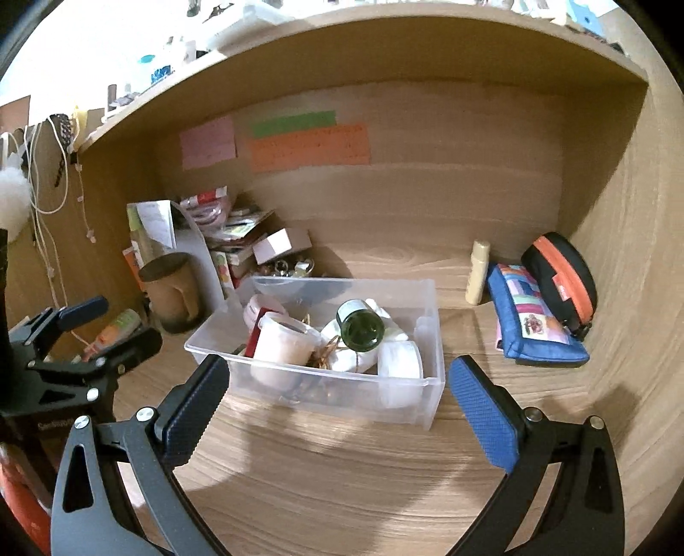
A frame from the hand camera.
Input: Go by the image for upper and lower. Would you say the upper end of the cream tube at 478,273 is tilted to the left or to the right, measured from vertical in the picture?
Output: right
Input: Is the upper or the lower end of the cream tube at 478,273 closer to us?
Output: upper
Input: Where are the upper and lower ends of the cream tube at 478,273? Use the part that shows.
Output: 482,240 and 472,305
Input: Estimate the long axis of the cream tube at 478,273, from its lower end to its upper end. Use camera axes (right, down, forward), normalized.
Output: [-0.10, -0.87, -0.48]
